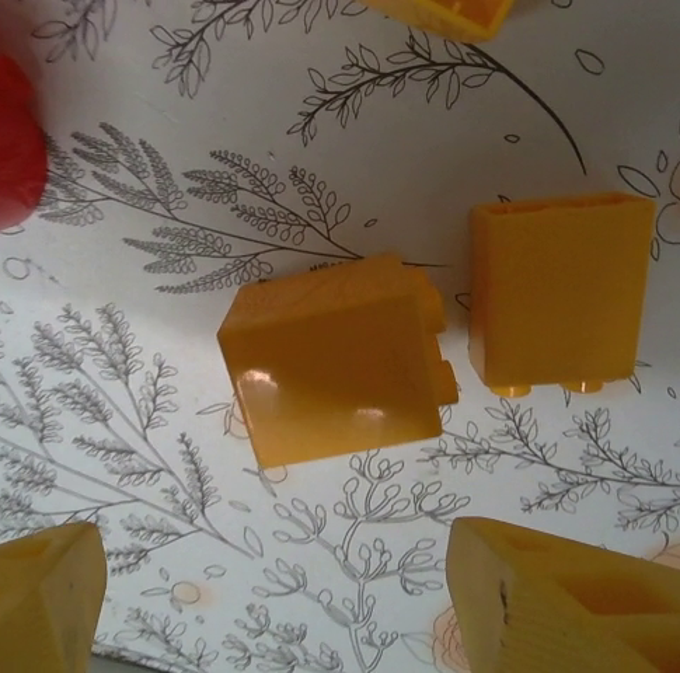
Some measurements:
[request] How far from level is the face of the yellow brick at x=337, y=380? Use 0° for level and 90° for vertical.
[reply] 2°.
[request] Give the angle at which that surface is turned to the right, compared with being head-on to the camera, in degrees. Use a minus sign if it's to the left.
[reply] 3
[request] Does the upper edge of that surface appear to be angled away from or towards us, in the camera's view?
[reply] Towards us.
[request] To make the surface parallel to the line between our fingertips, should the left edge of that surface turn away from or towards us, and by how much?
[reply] Turn it 5° towards us.
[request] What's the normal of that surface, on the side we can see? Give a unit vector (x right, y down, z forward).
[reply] [0.05, 0.33, -0.94]
